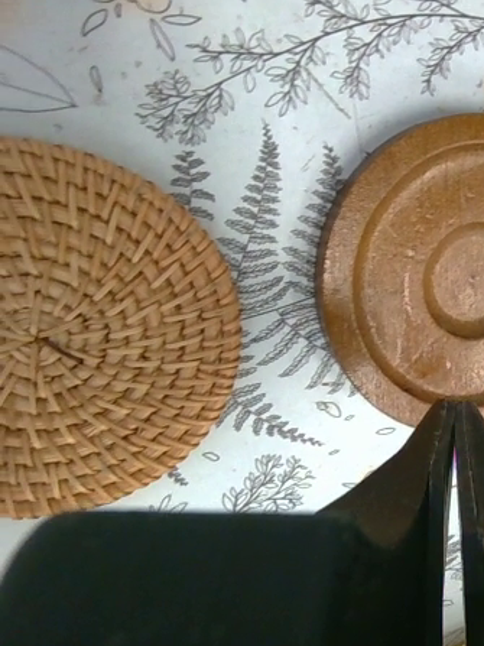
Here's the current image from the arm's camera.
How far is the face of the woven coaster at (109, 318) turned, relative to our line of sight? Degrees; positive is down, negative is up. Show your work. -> Normal (right, down, forward): x=0.11, y=0.23, z=-0.97
Result: 13
